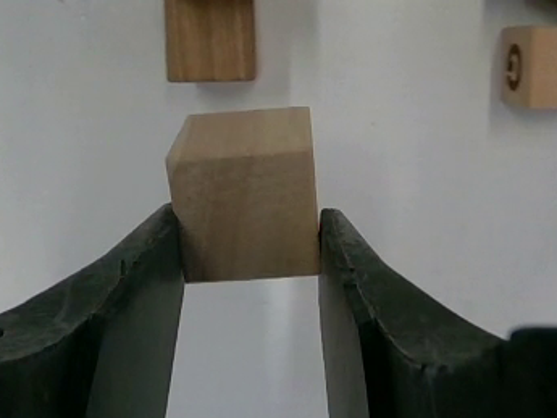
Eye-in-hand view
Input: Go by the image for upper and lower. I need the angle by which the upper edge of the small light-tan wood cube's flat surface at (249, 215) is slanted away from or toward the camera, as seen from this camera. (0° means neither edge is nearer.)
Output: 27 degrees toward the camera.
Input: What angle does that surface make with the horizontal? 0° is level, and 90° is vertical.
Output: 11 degrees.
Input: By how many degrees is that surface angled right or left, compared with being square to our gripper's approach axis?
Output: 1 degree right.
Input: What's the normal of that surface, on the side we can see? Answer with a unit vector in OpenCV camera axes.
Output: (0.01, 0.44, -0.90)
